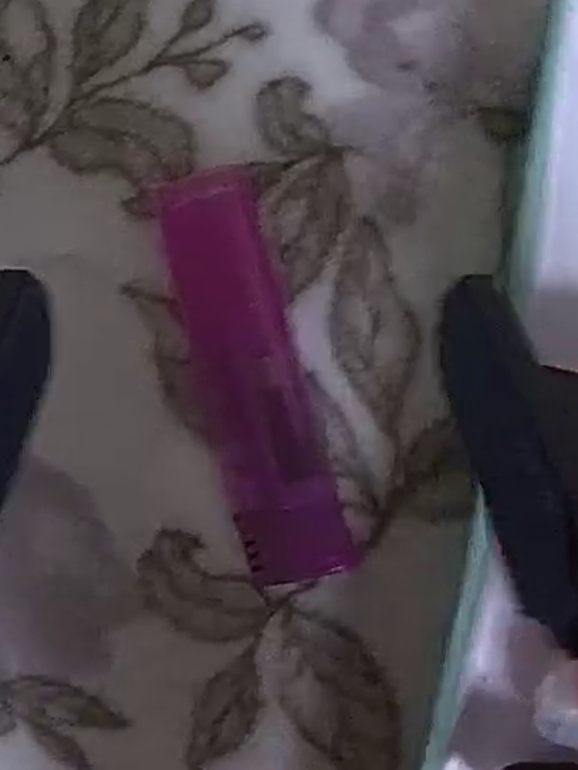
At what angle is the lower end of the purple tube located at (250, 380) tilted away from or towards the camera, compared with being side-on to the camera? towards by 5 degrees
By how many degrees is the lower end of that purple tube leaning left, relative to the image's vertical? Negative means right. -16
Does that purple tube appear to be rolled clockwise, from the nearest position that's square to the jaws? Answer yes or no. no
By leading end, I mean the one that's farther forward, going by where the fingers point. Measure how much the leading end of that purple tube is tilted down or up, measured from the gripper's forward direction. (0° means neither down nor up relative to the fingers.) up by 49 degrees
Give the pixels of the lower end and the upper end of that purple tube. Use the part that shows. (309, 584) and (193, 173)
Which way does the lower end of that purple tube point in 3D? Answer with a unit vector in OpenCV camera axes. (0.28, 0.96, -0.07)
